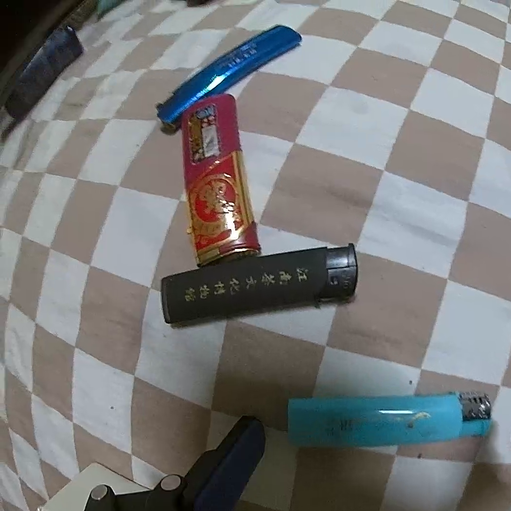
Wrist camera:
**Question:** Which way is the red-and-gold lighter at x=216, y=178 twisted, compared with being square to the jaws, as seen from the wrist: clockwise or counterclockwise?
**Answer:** counterclockwise

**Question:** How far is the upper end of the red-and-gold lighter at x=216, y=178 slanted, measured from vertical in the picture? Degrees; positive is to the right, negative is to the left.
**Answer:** -6

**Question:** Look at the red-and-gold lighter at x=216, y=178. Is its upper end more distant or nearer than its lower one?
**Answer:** more distant

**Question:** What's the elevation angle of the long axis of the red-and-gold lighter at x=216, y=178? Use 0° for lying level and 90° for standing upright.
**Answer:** 2°

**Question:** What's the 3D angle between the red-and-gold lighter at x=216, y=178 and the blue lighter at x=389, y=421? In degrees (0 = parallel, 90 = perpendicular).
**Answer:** 73°

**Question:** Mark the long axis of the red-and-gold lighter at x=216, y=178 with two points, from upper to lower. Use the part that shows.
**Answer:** x=211, y=96 and x=229, y=261

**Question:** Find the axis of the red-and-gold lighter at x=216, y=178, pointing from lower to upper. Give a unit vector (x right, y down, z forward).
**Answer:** x=-0.24, y=-0.95, z=0.21

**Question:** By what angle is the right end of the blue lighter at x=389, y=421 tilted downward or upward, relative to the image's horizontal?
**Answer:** 2° upward

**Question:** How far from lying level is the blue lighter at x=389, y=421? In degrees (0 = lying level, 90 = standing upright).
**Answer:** 1°

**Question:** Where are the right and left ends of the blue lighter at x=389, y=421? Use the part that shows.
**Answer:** x=491, y=413 and x=287, y=422

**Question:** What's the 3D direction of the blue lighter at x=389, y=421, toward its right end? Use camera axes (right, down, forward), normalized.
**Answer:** x=0.97, y=0.02, z=-0.24

